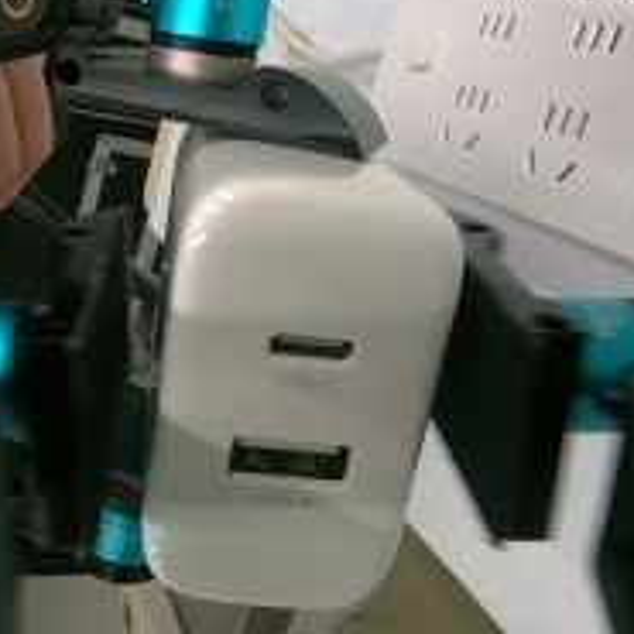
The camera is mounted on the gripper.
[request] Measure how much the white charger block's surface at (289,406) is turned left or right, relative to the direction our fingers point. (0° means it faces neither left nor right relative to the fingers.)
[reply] Left by 2 degrees.
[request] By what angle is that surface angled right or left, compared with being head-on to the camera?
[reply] Right by 6 degrees.
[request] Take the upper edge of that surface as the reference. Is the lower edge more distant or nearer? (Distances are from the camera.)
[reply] More distant.
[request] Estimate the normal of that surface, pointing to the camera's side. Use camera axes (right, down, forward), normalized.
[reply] [0.12, 0.39, -0.91]
